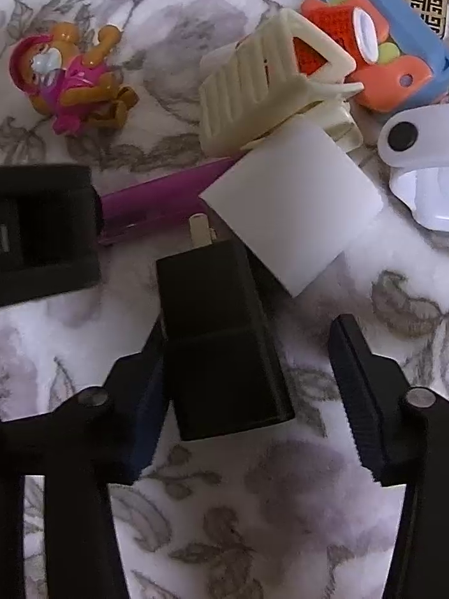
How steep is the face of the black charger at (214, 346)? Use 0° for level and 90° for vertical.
3°.
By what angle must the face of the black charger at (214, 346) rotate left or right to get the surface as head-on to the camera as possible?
Turn it right by 14°.
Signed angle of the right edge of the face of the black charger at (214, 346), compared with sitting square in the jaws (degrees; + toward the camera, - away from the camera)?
9
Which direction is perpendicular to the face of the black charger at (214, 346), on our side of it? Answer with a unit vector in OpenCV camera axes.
x=-0.22, y=-0.15, z=-0.96
